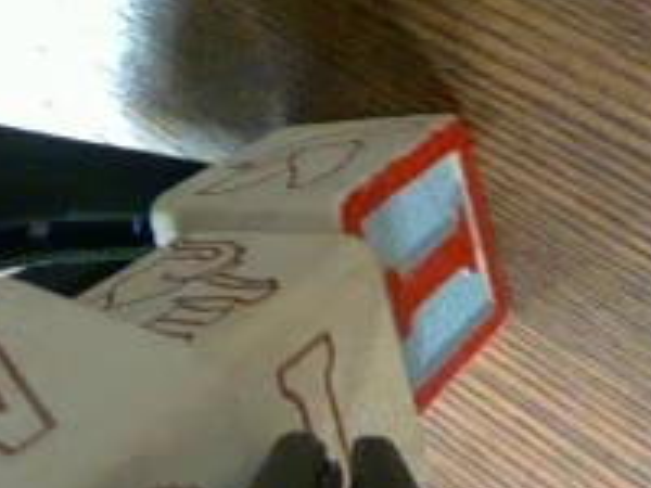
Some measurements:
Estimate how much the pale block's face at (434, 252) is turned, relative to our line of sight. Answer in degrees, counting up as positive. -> 1
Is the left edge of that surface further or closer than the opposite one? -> closer
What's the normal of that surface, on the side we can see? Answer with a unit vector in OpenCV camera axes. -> [0.78, -0.01, -0.62]
